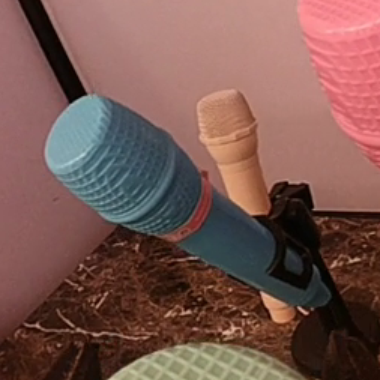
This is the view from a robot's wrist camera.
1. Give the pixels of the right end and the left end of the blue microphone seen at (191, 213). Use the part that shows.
(329, 300) and (56, 121)
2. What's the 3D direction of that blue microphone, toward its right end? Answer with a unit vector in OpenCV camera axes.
(0.57, 0.41, 0.71)
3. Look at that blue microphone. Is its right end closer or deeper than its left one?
Deeper.
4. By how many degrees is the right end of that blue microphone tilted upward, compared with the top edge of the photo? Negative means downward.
-33
